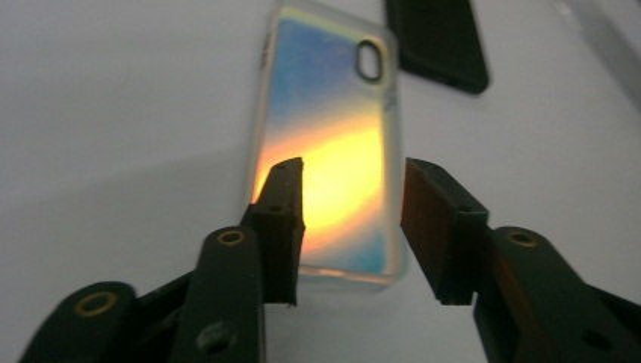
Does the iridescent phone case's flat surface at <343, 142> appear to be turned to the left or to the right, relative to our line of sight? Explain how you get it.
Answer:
Normal (right, down, forward): [0.38, -0.36, -0.86]
Result: right
